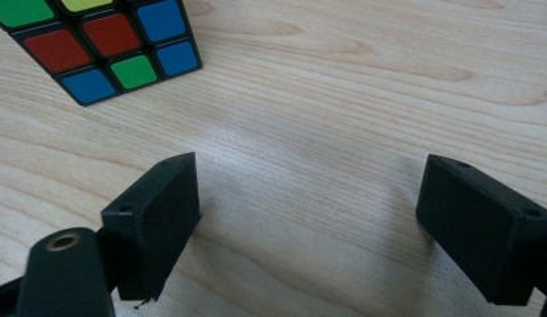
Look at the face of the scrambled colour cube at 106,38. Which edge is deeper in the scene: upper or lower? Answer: lower
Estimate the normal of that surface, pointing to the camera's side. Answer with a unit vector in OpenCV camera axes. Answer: [0.41, 0.80, -0.45]
